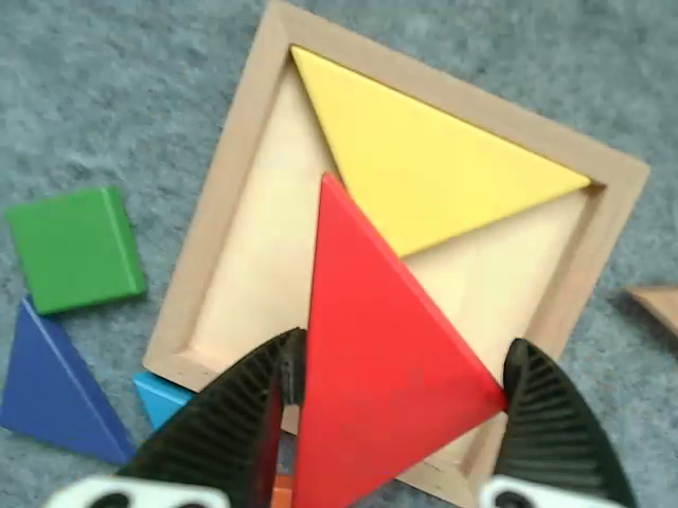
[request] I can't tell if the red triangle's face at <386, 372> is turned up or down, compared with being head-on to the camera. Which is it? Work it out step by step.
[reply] Normal (right, down, forward): [-0.16, 0.28, -0.95]
Result: down
